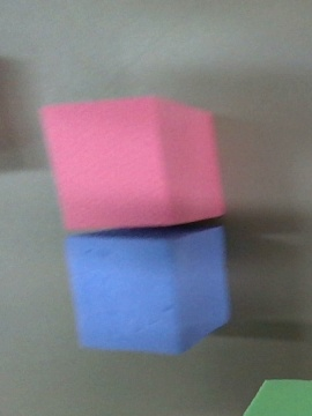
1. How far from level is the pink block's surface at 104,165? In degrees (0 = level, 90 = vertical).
0°
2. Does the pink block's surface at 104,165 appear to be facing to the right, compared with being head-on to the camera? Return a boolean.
false
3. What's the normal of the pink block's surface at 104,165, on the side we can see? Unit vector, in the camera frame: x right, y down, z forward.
(-0.55, 0.12, -0.83)
